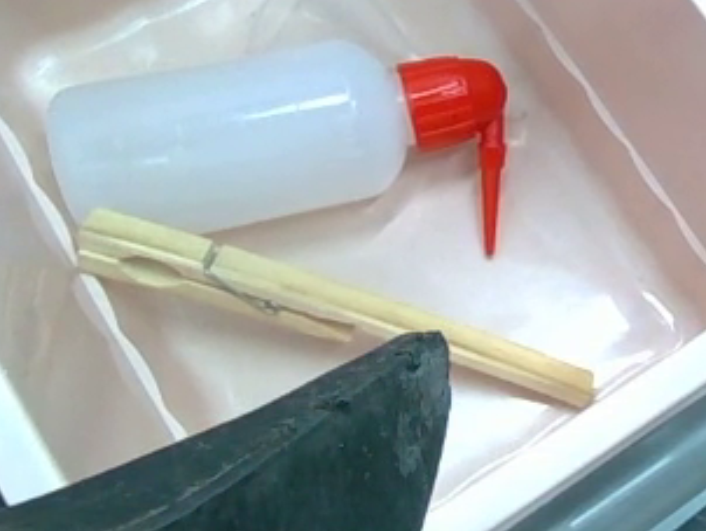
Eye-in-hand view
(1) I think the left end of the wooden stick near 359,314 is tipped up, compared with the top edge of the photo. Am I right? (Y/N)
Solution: Y
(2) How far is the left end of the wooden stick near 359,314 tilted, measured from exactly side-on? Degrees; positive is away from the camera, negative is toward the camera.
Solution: -1
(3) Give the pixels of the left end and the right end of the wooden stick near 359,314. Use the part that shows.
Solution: 80,234 and 599,383
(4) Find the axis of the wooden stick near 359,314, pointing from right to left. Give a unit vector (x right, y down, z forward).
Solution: [-0.95, -0.31, 0.01]
